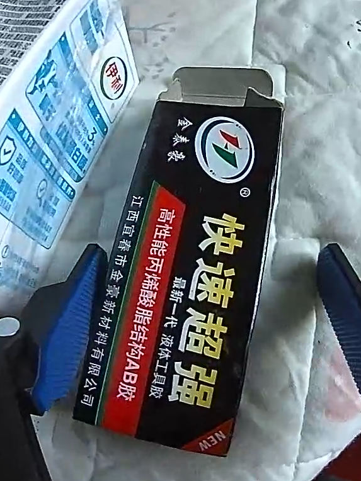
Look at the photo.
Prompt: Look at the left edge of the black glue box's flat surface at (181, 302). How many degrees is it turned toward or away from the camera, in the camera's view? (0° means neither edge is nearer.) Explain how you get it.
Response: Normal (right, down, forward): x=-0.15, y=-0.22, z=-0.96
Result: 9 deg away from the camera

